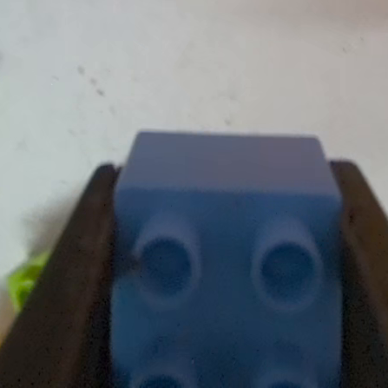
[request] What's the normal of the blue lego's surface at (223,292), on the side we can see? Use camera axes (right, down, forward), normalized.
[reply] (-0.02, 0.38, -0.92)
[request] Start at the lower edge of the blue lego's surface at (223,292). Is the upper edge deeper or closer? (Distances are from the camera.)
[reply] closer
